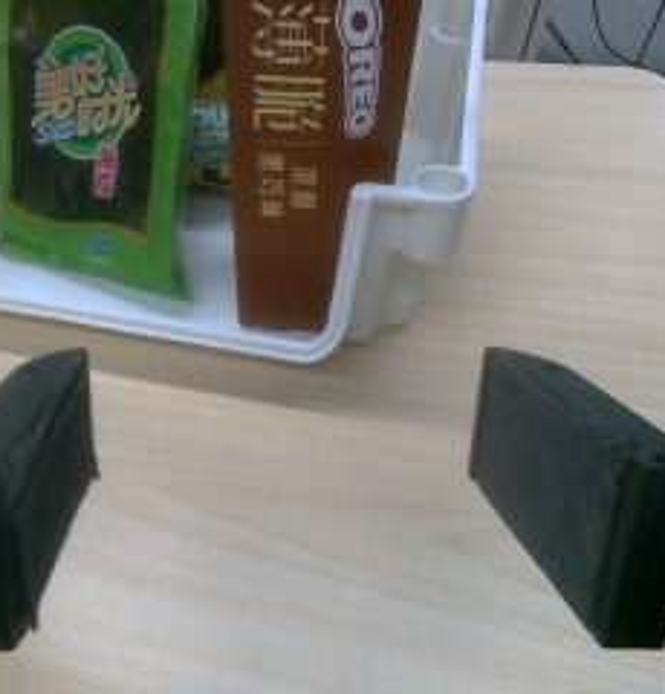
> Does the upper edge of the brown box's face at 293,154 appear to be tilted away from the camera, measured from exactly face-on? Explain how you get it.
Normal (right, down, forward): [-0.08, 0.69, -0.72]
Result: No.
